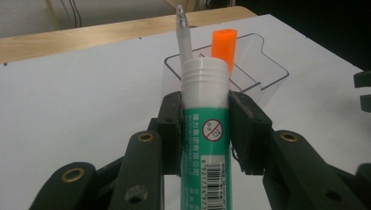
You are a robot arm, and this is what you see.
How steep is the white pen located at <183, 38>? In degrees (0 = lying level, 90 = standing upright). 61°
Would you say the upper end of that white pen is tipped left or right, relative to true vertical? left
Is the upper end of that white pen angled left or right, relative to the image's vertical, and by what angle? left by 7°
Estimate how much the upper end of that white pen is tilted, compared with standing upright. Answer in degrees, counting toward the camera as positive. -23
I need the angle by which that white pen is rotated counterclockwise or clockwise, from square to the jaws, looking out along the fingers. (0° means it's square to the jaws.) counterclockwise by 7°
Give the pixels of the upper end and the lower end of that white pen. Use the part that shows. <179, 5> and <187, 67>
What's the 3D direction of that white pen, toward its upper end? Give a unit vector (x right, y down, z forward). (-0.13, -0.90, -0.42)
